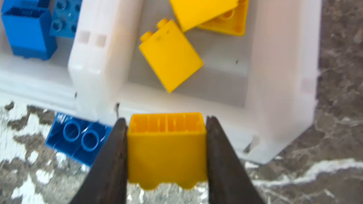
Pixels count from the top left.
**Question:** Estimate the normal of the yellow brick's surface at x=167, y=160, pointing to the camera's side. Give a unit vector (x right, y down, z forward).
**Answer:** (0.02, 0.49, -0.87)

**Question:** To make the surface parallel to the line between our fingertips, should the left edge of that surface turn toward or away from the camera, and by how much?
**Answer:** Turn it 3 deg toward the camera

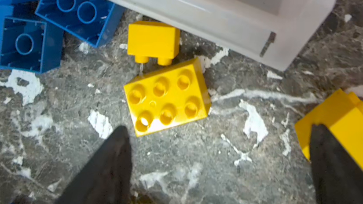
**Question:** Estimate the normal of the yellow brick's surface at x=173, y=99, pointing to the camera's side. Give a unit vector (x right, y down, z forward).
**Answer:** (-0.23, 0.32, -0.92)

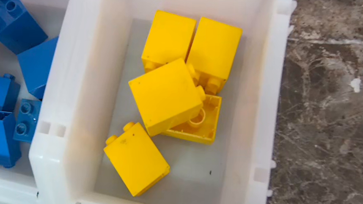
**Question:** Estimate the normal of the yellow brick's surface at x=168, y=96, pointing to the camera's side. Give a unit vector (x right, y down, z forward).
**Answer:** (0.03, -0.27, -0.96)

